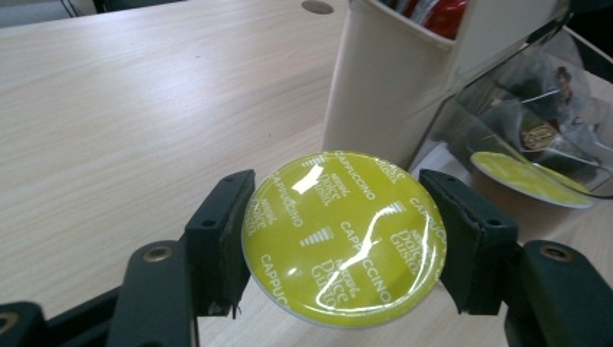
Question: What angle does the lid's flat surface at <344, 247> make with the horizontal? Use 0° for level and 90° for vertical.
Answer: 14°

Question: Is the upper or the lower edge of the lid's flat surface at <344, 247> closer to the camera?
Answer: lower

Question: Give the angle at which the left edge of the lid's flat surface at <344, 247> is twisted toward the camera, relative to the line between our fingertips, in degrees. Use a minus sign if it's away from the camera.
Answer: -4

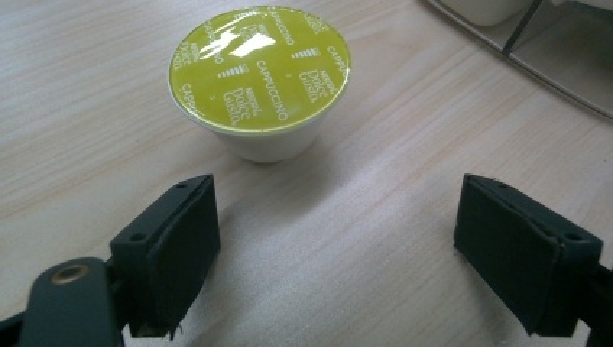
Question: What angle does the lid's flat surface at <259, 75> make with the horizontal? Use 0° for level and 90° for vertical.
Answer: 1°

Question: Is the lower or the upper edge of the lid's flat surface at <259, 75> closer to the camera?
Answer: lower

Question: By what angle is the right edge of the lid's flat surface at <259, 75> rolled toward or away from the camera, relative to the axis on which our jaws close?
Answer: away by 1°

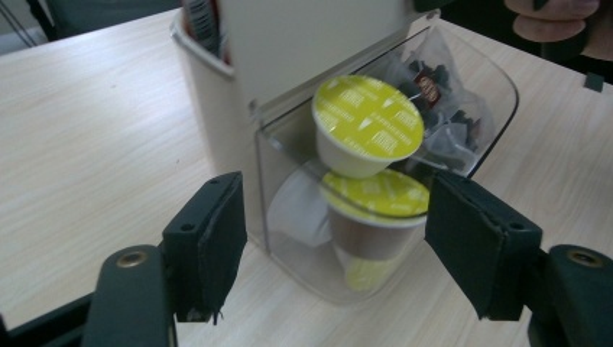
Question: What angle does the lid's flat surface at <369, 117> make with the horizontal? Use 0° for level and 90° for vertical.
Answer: 3°

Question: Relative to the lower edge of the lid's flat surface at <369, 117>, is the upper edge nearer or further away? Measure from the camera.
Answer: further away

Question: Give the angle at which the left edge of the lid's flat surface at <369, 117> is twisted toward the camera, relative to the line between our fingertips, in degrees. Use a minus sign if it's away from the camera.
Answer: 5

